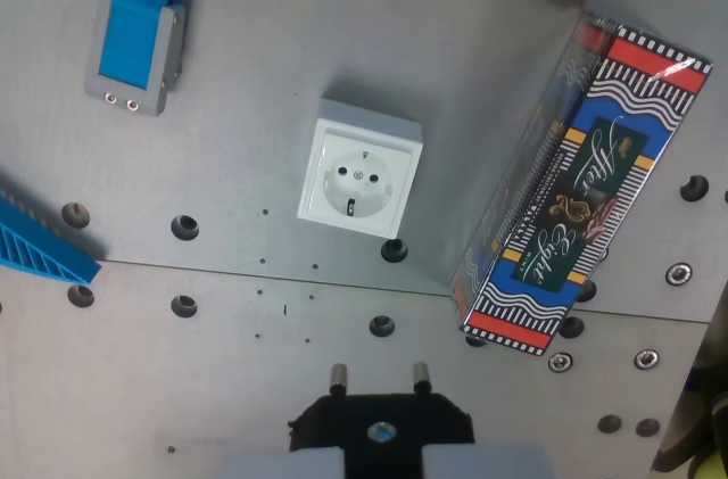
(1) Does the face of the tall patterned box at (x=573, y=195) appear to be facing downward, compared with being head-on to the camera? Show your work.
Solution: Normal (right, down, forward): x=0.01, y=0.38, z=-0.92
Result: Yes.
